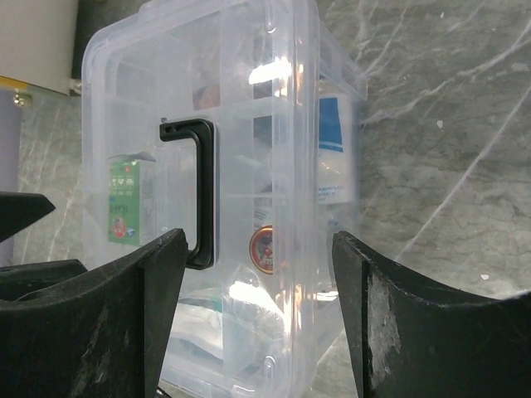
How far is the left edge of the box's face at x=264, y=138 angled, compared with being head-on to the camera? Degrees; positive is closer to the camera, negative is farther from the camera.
-34
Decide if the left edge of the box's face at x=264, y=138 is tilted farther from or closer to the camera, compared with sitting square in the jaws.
Farther
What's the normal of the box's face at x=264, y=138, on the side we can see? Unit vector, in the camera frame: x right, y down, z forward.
[-0.55, 0.03, -0.83]
